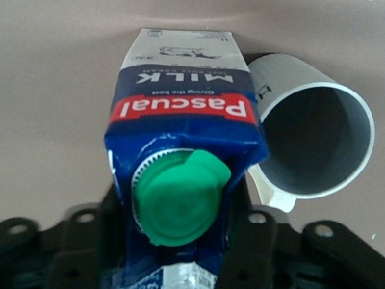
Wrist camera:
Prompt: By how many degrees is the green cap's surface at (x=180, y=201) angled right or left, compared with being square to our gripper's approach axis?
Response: Right by 8 degrees

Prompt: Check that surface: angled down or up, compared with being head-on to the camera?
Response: Down

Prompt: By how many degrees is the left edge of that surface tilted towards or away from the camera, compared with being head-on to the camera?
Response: Towards by 5 degrees

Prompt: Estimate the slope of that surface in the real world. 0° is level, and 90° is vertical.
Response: 8 degrees

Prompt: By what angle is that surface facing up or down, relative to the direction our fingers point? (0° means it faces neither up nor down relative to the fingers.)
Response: 0 degrees

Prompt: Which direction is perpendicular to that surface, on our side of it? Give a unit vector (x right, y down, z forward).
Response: x=0.11, y=0.30, z=-0.95

